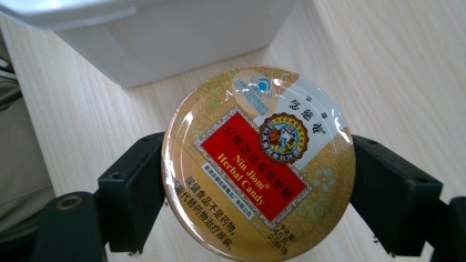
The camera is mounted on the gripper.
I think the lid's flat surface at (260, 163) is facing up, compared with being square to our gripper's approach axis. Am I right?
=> yes
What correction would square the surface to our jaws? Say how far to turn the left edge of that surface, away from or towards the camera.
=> turn it away from the camera by 3°
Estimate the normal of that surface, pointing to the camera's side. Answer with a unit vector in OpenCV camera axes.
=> [0.07, -0.06, -1.00]
